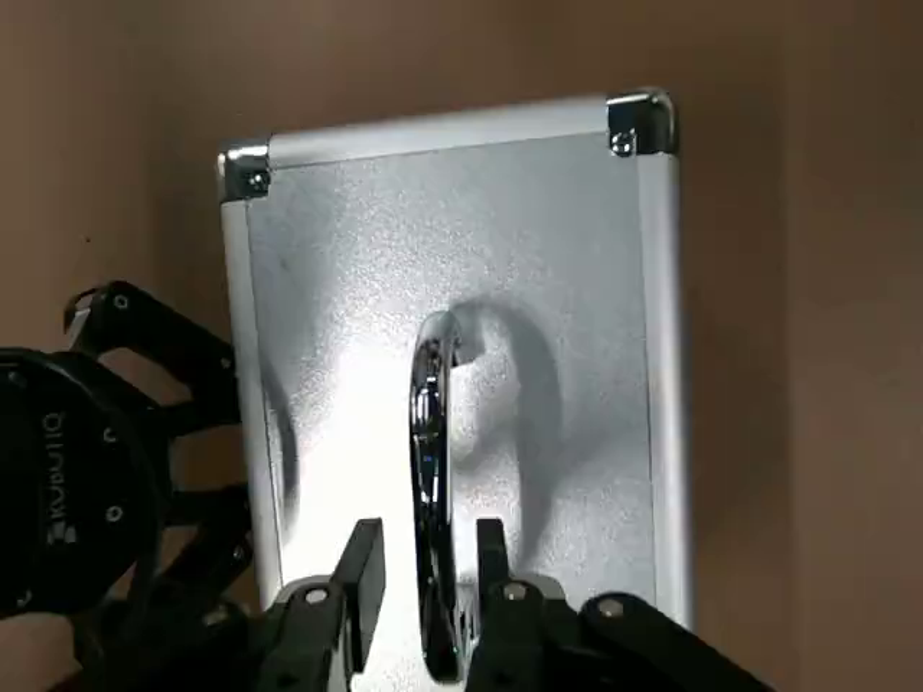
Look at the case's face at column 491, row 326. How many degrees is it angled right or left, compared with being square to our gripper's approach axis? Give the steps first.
Normal (right, down, forward): (-0.11, 0.09, -0.99)
Fingers: (0.01, -0.11, 0.99)
Result: 6° left
